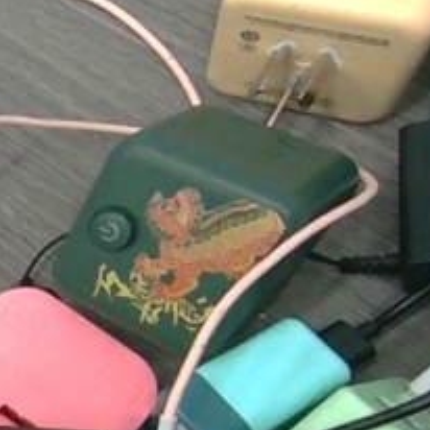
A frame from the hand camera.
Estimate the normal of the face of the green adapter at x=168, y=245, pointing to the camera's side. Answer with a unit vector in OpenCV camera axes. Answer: [-0.32, 0.20, -0.93]
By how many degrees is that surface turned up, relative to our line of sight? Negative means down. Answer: -14
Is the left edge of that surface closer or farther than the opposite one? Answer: farther
